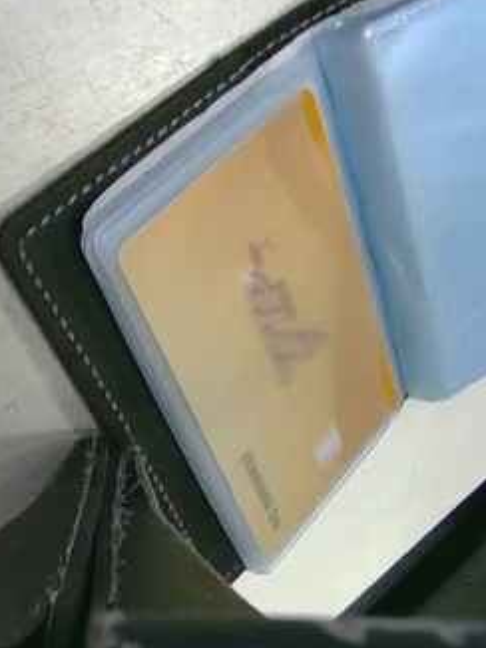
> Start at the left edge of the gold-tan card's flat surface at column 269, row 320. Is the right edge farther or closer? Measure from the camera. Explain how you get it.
Normal (right, down, forward): (0.69, 0.21, -0.69)
Result: farther
